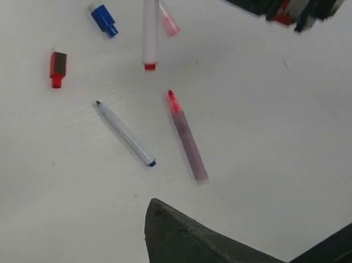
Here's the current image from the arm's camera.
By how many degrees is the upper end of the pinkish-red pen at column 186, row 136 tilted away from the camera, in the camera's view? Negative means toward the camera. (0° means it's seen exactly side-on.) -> 2
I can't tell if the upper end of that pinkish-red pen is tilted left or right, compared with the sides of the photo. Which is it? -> left
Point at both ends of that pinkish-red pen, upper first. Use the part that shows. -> column 168, row 91 and column 203, row 182
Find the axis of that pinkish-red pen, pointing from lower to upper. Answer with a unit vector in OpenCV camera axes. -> (-0.35, -0.94, 0.05)
